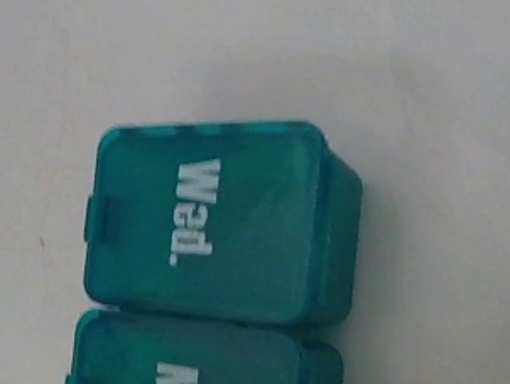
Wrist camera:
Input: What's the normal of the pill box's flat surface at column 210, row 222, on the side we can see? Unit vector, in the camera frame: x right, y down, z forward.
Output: [-0.42, -0.18, -0.89]
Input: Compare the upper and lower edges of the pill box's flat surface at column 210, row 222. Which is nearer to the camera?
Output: Lower
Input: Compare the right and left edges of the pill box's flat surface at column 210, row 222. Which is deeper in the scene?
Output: Left
